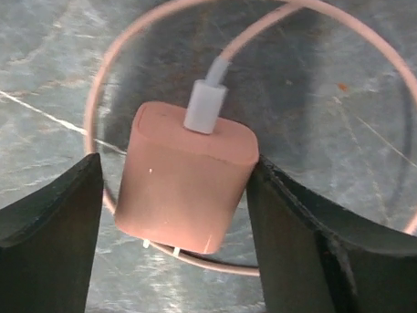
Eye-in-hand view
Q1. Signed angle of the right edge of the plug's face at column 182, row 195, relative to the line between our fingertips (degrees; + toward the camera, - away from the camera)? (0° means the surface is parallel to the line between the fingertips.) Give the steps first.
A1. Normal (right, down, forward): (-0.02, 0.50, -0.87)
Line between the fingertips: (1.00, 0.00, 0.07)
Result: 5

